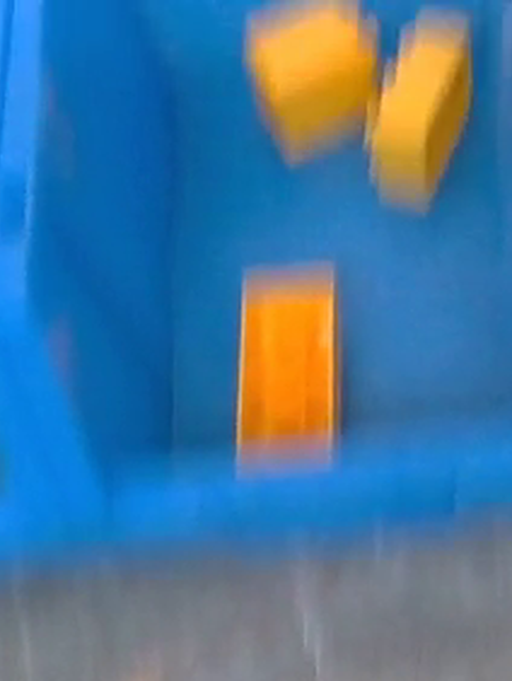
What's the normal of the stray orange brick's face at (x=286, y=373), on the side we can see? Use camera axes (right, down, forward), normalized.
x=-0.22, y=-0.50, z=-0.84
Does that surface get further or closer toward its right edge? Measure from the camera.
Closer.
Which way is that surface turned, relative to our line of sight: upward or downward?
Up.
